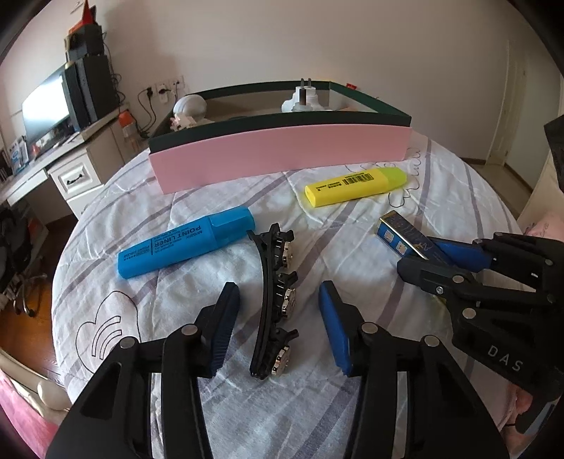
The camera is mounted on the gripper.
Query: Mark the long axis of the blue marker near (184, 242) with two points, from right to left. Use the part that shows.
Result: (252, 217) and (117, 269)
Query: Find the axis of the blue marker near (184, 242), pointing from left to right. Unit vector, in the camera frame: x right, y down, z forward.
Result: x=0.90, y=-0.34, z=0.29
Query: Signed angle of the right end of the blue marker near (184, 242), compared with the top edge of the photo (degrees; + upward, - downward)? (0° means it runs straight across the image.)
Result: 21
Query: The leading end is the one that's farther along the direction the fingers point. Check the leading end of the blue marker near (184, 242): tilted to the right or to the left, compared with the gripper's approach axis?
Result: right
